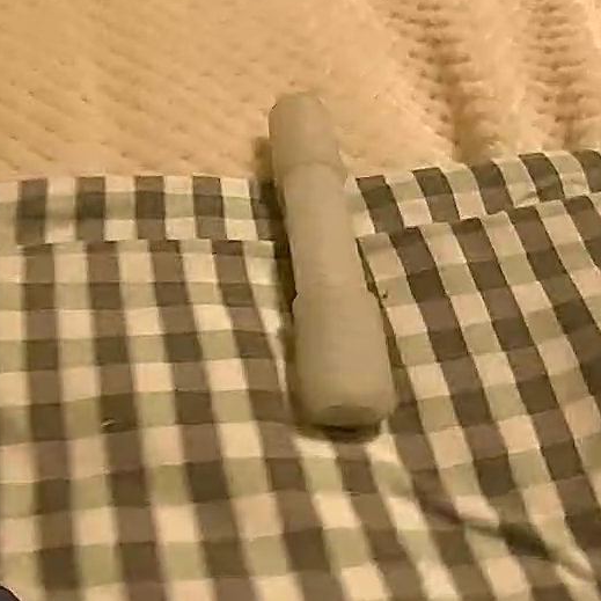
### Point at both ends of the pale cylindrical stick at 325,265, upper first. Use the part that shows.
298,92 and 351,439

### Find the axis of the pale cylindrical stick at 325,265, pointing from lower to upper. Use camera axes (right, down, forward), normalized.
x=-0.09, y=-0.77, z=0.63

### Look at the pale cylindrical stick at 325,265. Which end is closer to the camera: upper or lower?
The lower end

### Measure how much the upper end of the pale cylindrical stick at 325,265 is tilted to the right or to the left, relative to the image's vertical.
9 degrees to the left

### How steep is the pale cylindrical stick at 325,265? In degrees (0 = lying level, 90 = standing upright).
4 degrees

